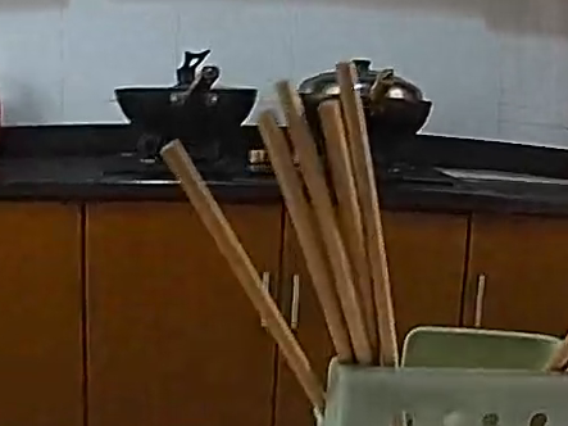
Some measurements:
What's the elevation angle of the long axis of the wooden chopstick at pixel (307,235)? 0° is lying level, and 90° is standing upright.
61 degrees
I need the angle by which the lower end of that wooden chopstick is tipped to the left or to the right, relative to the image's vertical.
To the right by 18 degrees
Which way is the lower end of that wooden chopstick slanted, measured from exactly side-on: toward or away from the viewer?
Away from the viewer
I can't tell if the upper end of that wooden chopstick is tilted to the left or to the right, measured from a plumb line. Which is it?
To the left
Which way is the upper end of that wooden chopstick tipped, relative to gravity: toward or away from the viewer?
Toward the viewer
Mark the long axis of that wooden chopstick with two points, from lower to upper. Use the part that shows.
(347,360) and (264,112)
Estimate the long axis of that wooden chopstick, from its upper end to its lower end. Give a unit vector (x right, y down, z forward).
(0.29, 0.85, 0.43)
